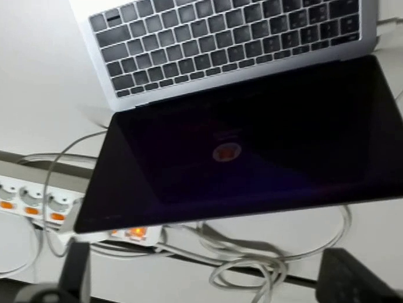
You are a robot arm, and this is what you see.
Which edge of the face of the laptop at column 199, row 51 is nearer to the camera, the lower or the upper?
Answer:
the upper edge
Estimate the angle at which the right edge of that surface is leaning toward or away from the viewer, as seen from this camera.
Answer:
toward the viewer by 5°
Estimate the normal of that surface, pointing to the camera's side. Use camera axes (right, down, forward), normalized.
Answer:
[-0.08, 0.52, -0.85]
